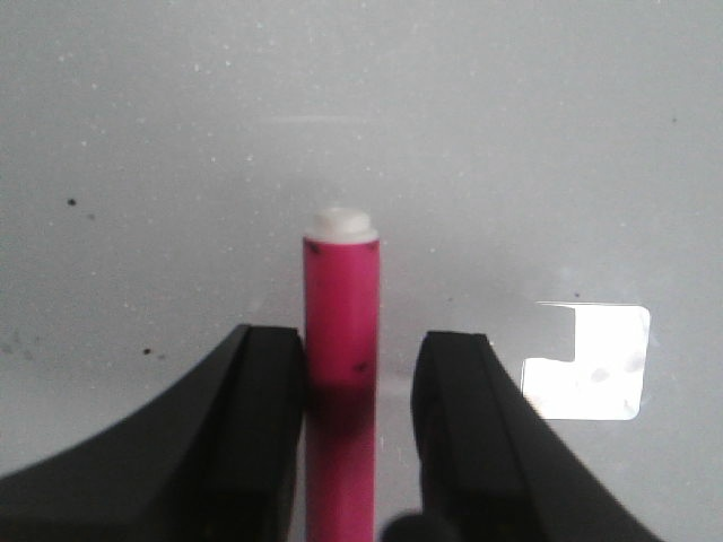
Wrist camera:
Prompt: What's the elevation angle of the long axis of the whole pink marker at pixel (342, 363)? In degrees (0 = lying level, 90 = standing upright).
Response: 4°

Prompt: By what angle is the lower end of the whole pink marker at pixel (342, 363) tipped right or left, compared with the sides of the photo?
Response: 0°

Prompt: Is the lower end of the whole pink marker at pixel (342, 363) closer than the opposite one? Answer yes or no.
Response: no

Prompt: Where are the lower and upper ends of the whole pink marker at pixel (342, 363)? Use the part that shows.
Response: (340, 541) and (342, 208)

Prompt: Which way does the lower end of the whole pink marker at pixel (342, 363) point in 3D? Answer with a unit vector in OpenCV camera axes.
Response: (-0.01, 0.96, 0.28)

